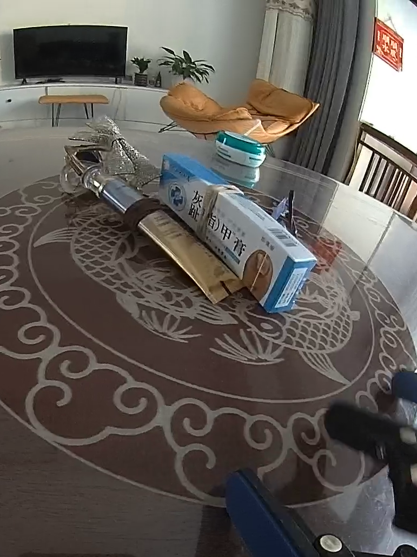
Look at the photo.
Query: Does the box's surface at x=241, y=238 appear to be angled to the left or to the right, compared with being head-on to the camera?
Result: left
